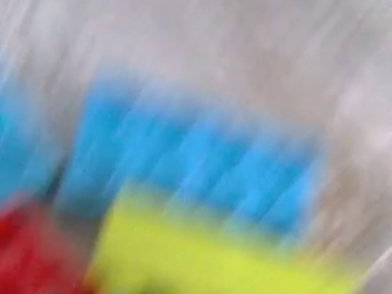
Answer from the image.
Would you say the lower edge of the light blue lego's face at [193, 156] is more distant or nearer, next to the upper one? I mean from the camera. nearer
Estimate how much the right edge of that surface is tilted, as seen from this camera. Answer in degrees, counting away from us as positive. 16
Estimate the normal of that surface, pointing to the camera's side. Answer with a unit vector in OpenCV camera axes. [0.26, -0.37, -0.89]
